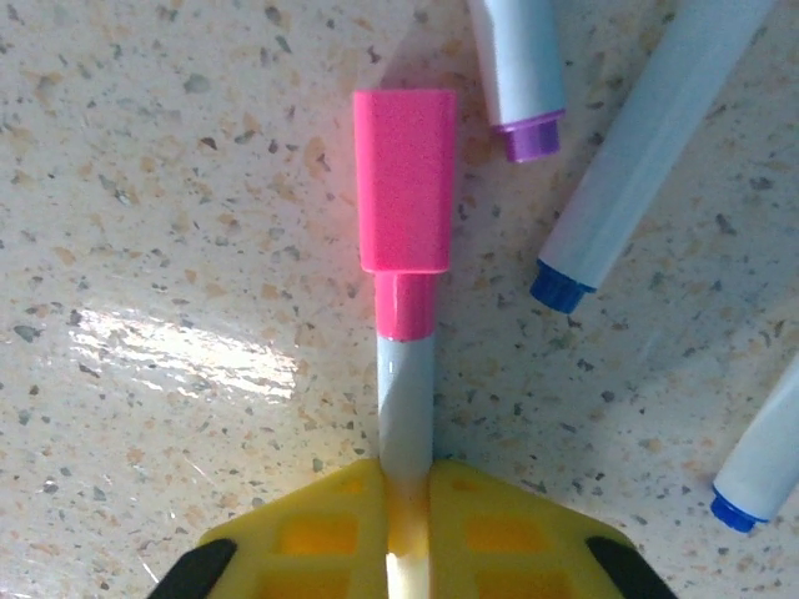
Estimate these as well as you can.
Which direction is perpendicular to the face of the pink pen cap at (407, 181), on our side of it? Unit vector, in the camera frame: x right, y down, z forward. [-0.01, 0.33, -0.94]
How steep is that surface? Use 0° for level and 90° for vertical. 2°
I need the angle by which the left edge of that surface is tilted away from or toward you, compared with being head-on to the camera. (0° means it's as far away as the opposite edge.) 0°
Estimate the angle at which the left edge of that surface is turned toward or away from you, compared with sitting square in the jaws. 0°
